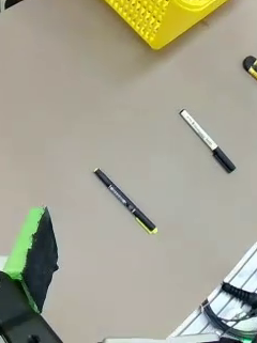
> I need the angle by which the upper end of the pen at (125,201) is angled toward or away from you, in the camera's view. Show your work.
Ends: upper (95,169); lower (155,232)
Axis, lower to upper (right, down, forward): (-0.68, -0.73, -0.01)
Result: 3 deg toward me.
